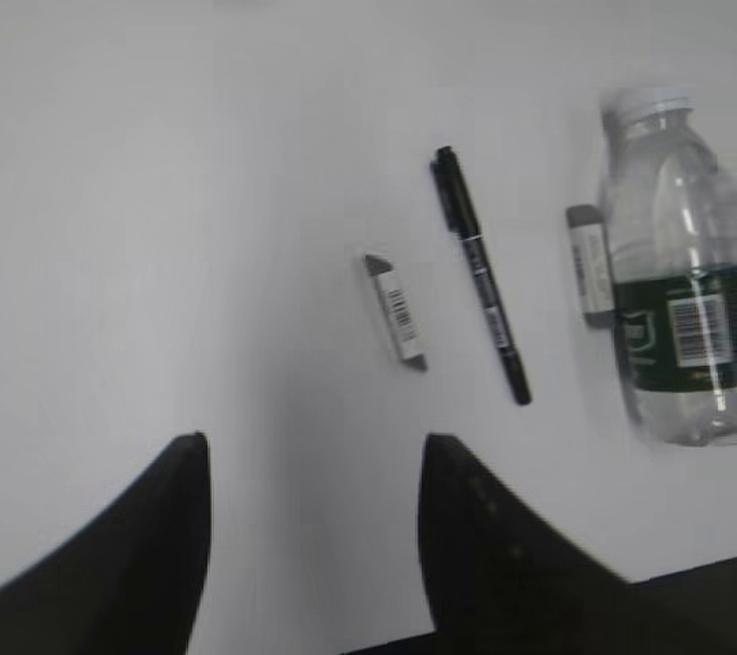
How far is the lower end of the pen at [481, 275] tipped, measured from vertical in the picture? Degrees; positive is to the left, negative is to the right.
-19
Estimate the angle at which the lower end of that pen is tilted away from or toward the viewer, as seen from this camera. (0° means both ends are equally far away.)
4 degrees away
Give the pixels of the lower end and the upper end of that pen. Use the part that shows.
[526, 404] and [439, 149]
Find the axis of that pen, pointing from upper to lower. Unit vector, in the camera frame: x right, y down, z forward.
[0.32, 0.94, 0.09]
